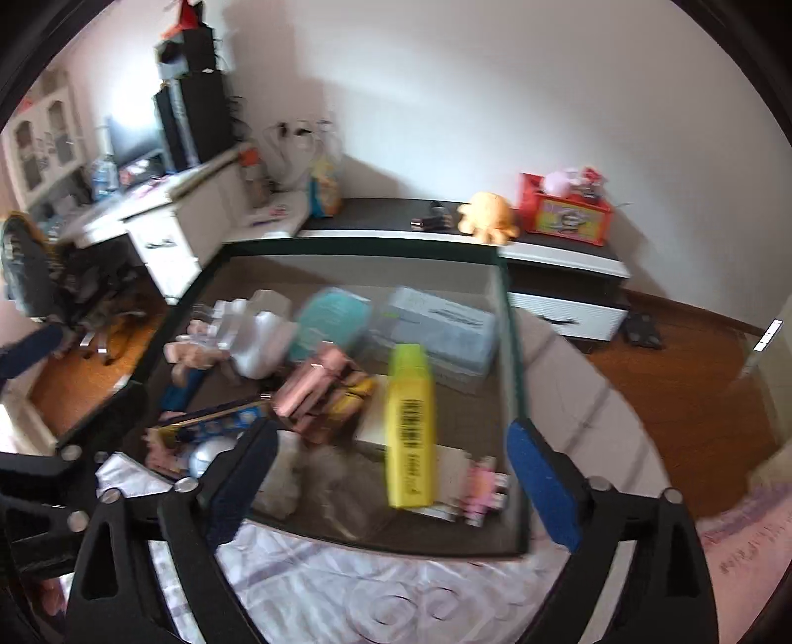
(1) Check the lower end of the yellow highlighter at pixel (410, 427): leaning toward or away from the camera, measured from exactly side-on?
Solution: Toward the camera.
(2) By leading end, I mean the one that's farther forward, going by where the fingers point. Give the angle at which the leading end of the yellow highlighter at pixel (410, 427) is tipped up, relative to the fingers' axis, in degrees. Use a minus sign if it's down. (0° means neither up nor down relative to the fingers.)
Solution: 38
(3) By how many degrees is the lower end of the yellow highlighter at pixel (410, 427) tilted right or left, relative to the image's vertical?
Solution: 1° left.
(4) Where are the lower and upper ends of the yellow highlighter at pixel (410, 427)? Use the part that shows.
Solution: (407, 509) and (411, 343)
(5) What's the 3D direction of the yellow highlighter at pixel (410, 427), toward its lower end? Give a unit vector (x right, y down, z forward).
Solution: [-0.03, 0.76, -0.65]
